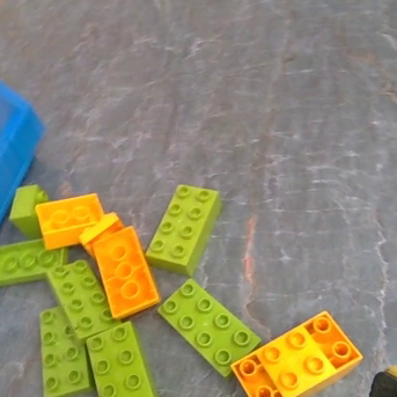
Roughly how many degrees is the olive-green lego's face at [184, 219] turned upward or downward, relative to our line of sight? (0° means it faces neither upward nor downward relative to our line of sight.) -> 35° up
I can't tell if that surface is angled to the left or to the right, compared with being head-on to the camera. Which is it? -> left
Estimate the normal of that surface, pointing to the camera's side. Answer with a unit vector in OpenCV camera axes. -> [-0.23, -0.59, -0.77]
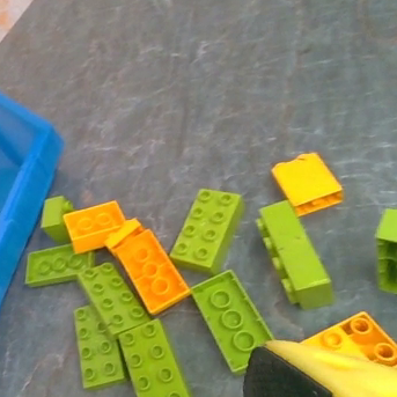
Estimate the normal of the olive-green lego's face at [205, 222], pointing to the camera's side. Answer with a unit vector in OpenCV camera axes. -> [-0.26, -0.56, -0.79]
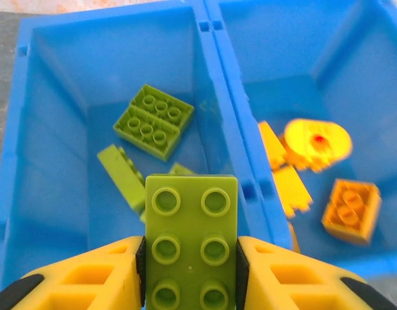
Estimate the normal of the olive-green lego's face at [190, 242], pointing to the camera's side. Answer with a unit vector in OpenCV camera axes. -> [0.01, 0.01, -1.00]
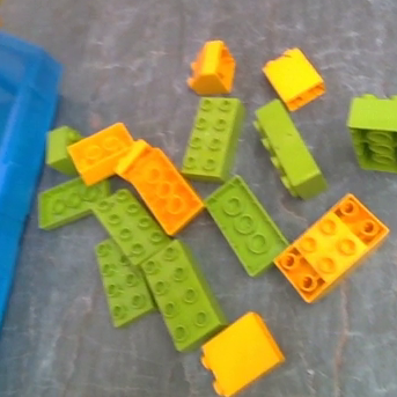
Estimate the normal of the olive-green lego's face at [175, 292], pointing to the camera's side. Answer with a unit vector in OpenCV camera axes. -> [-0.38, -0.33, -0.86]
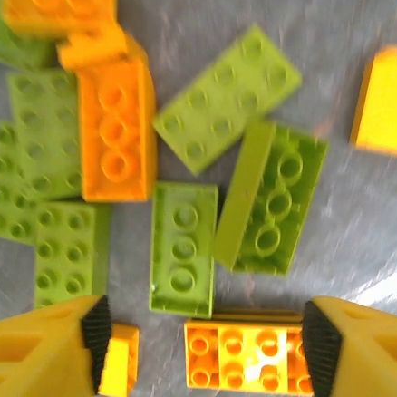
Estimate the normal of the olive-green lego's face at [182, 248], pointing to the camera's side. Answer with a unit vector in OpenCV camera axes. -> [-0.19, 0.14, -0.97]
